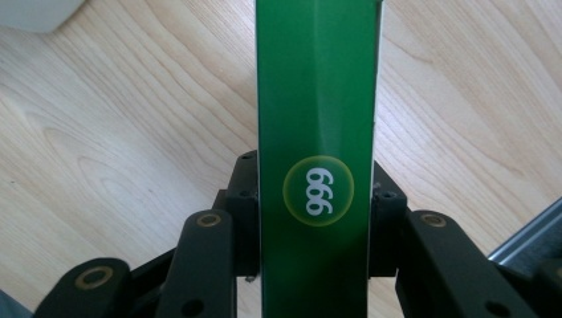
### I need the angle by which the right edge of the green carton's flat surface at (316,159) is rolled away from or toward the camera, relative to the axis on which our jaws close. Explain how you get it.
Normal (right, down, forward): (-0.05, 0.16, -0.99)
Line between the fingertips: (1.00, 0.01, 0.01)
Result: toward by 3 degrees

